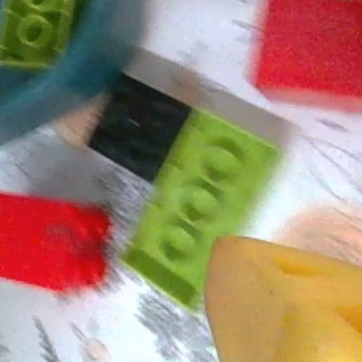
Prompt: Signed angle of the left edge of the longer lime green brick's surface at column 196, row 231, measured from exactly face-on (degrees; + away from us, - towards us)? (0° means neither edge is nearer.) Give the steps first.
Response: Normal (right, down, forward): (-0.25, -0.11, -0.96)
Result: 13

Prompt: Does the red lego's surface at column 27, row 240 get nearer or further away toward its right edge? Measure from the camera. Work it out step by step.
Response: Normal (right, down, forward): (-0.27, -0.05, -0.96)
Result: nearer

